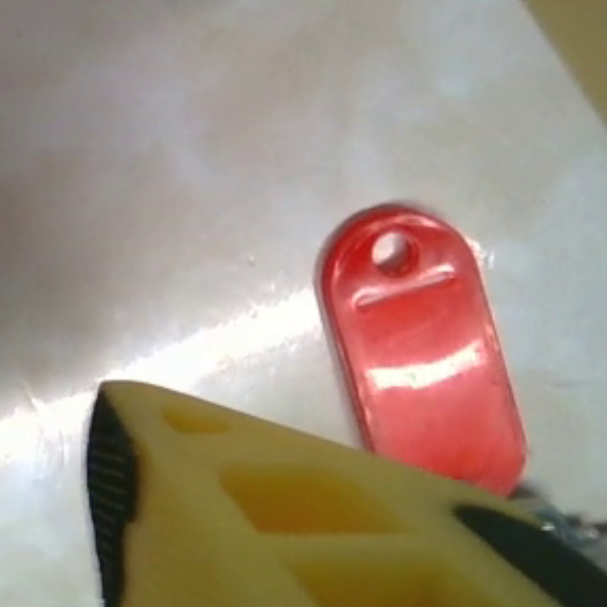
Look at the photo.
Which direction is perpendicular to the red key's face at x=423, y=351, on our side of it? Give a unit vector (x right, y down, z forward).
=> (0.40, 0.29, -0.87)
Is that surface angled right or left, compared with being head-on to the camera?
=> Right.
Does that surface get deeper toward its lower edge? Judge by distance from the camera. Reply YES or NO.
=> YES
